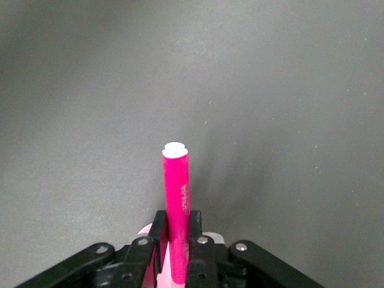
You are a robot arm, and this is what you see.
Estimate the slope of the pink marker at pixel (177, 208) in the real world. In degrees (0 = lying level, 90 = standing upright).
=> 27 deg.
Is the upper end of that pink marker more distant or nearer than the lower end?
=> Nearer.
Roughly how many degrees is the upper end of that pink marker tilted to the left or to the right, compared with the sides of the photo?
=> 2 deg to the left.
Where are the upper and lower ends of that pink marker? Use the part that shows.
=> (175, 142) and (180, 283)
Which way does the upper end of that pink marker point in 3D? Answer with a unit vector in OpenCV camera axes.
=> [-0.01, -0.96, -0.28]
